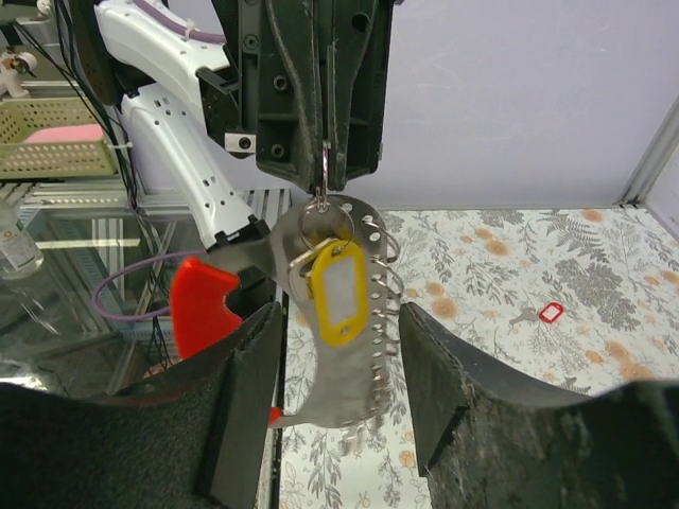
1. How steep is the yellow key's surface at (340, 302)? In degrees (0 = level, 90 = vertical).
71°
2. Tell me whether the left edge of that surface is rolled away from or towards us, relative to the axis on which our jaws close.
towards
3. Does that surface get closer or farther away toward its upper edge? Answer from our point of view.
closer
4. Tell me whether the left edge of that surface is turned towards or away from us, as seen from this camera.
towards
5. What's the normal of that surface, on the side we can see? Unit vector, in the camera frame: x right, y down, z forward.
x=0.31, y=0.36, z=-0.88
